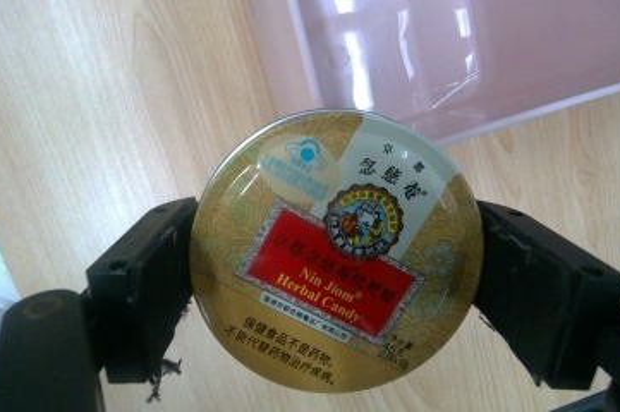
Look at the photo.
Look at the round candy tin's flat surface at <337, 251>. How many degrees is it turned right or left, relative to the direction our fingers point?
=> Left by 1 deg.
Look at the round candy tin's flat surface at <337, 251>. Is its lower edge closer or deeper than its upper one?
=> Deeper.
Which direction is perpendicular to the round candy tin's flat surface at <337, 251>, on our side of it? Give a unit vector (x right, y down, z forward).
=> x=0.04, y=0.18, z=-0.98
